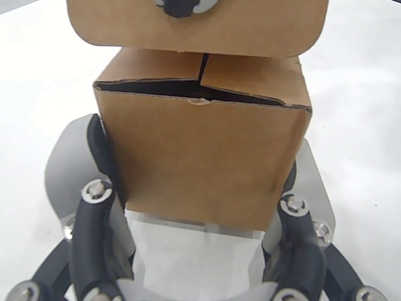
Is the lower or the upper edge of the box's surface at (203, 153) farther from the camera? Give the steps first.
Normal (right, down, forward): [-0.16, 0.64, -0.75]
Result: lower

